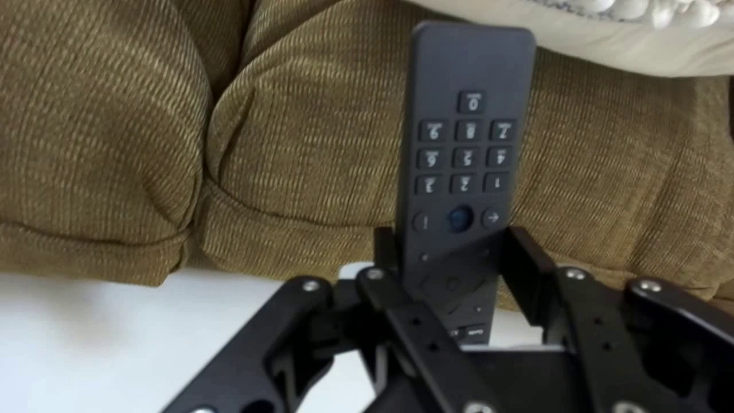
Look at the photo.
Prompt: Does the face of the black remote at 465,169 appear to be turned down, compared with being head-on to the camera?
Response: Yes.

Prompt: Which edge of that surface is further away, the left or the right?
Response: The right edge.

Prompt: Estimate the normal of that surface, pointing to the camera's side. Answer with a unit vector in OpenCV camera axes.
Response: (0.16, 0.28, -0.95)

